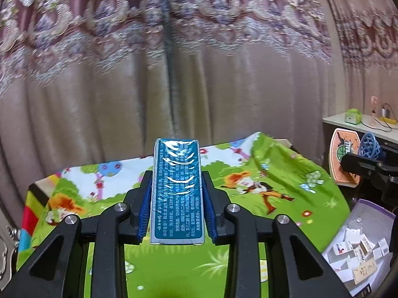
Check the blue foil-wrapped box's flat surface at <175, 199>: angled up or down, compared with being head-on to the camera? up
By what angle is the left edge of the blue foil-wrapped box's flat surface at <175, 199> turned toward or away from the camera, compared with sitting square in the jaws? 1° away from the camera
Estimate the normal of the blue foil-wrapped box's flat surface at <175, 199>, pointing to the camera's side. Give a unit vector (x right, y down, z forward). [0.12, -0.49, -0.87]
